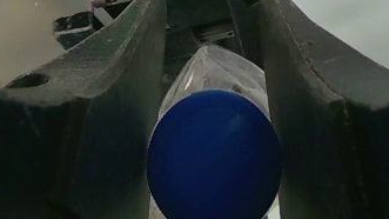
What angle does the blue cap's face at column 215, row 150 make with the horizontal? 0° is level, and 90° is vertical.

24°

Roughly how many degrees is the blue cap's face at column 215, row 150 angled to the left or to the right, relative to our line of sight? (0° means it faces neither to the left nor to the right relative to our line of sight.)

3° to the left

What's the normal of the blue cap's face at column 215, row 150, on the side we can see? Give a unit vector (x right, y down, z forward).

x=-0.09, y=-0.10, z=-0.99

